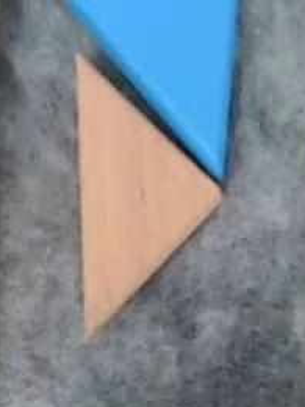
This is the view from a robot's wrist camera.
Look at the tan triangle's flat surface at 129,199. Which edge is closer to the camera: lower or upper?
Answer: Lower.
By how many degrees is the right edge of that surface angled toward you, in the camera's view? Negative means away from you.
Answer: -2
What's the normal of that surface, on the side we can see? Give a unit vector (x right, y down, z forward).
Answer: x=0.07, y=-0.19, z=-0.98
